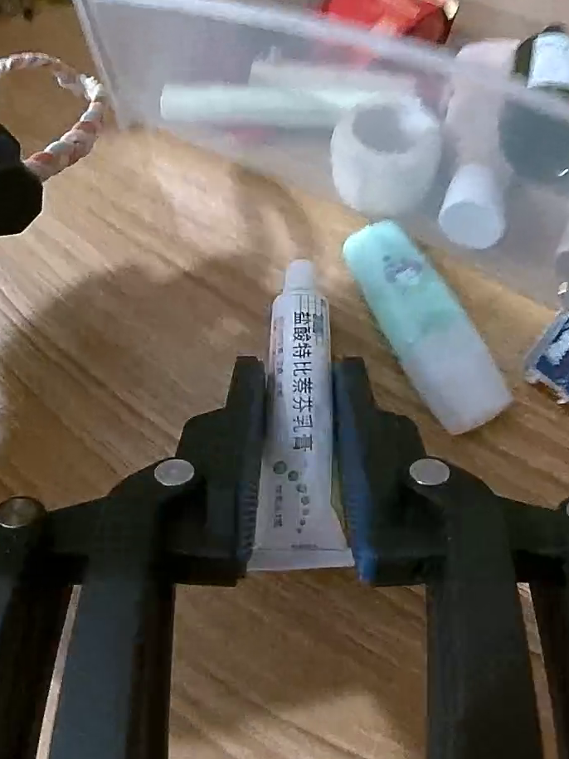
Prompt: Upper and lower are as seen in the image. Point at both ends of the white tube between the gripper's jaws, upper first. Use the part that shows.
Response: (298,260) and (297,573)

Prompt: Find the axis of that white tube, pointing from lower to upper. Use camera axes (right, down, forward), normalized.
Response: [0.02, -0.85, 0.53]

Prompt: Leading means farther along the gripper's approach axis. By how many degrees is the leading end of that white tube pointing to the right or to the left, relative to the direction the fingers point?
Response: 0 degrees.

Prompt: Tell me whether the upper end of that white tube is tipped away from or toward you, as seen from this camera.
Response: Away.

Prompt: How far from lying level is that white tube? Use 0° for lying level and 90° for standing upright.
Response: 9 degrees.

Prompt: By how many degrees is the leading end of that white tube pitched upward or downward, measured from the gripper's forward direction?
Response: 28 degrees up.

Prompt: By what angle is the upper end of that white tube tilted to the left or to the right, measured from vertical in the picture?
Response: 0 degrees.

